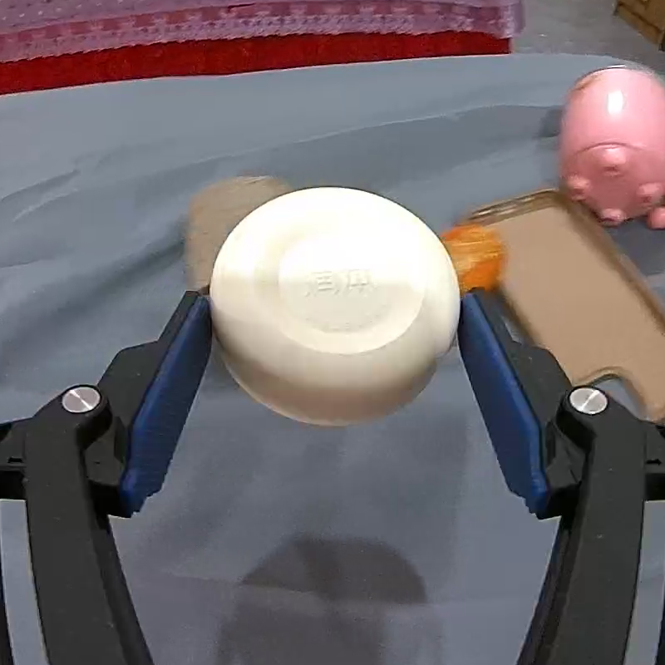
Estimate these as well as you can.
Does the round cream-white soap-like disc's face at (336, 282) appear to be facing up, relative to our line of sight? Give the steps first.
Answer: Normal (right, down, forward): x=0.06, y=-0.35, z=-0.93
Result: yes
